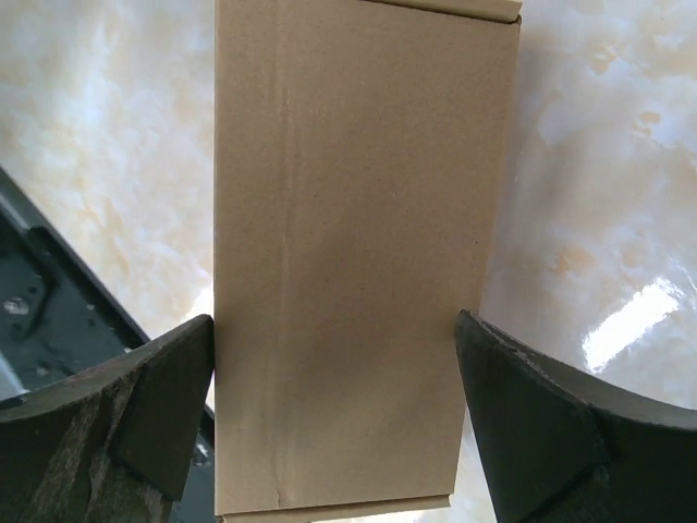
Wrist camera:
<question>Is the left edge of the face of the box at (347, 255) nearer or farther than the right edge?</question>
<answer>Nearer</answer>
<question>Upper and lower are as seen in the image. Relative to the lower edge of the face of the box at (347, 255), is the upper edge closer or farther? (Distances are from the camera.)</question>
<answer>Closer</answer>
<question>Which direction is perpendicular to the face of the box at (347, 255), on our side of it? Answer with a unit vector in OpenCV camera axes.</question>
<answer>x=0.19, y=0.22, z=-0.96</answer>
